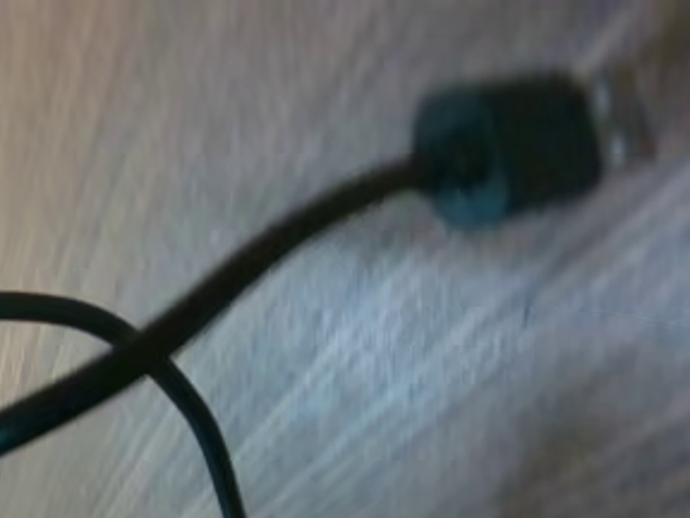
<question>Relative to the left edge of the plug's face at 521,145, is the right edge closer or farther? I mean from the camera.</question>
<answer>closer</answer>
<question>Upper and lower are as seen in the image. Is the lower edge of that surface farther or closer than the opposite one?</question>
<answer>farther</answer>
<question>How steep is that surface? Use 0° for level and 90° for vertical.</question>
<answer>0°</answer>
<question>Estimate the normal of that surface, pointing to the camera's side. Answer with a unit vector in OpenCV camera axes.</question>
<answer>(-0.68, 0.20, -0.70)</answer>
